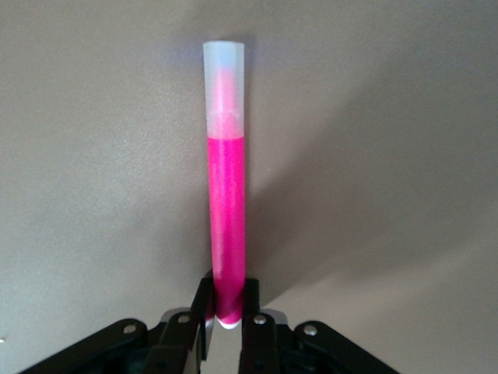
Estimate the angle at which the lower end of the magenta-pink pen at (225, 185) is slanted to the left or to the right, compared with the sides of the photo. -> 2 degrees to the right.
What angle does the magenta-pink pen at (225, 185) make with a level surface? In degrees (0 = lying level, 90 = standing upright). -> 1 degree.
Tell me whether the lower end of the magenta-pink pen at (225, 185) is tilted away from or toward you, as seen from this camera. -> Away from me.
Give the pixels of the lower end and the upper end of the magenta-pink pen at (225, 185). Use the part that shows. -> (230, 328) and (222, 41)
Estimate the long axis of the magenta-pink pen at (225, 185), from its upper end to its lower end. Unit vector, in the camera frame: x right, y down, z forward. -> x=0.00, y=0.95, z=0.32
